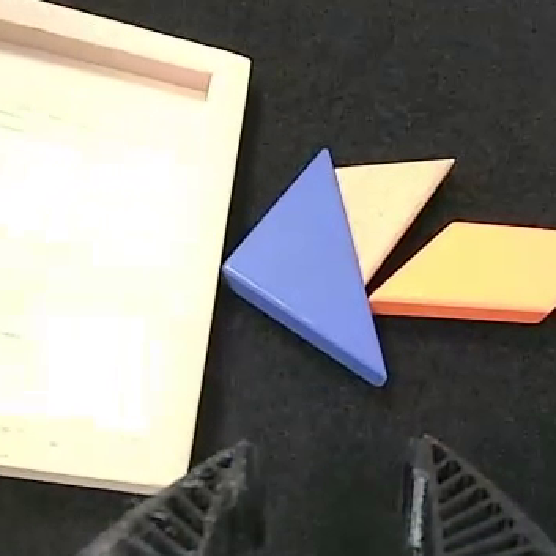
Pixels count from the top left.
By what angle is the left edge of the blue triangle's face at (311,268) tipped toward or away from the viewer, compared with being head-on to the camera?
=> 10° toward the viewer
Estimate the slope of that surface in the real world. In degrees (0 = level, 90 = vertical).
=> 2°
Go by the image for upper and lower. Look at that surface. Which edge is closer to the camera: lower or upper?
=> the lower edge
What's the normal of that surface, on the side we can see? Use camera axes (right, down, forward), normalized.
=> [0.10, -0.49, -0.87]
